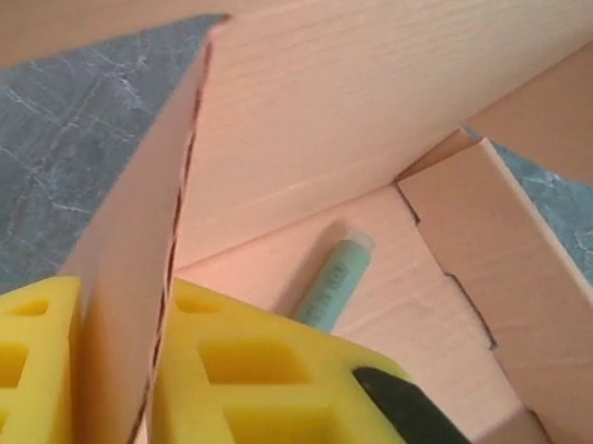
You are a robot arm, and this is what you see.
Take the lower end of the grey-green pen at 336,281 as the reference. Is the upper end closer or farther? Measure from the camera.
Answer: Farther
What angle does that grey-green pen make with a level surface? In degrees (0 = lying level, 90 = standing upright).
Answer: 3°
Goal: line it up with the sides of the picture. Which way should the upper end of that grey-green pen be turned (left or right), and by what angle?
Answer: Turn it 31° left
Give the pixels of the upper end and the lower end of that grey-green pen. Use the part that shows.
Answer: 365,234 and 307,328
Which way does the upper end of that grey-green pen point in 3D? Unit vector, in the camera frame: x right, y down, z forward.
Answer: (0.49, -0.70, 0.52)
